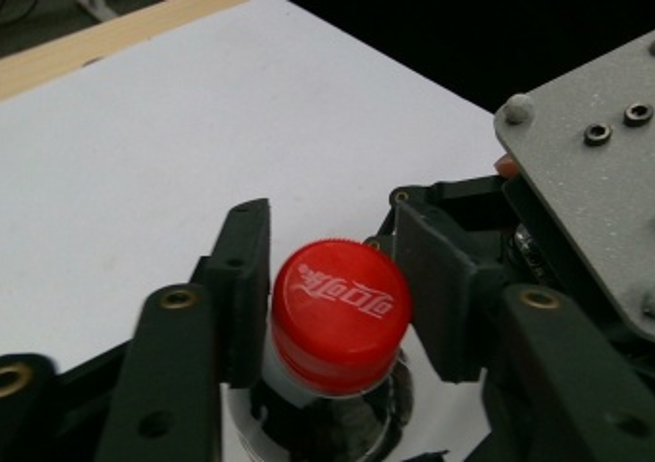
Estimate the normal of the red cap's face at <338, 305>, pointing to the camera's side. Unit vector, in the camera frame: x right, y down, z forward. [0.15, -0.59, -0.79]
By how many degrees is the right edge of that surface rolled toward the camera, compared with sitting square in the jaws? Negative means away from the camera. -6
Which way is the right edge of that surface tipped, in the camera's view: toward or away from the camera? Away
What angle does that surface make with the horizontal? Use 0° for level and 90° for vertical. 1°
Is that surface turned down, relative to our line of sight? Nope
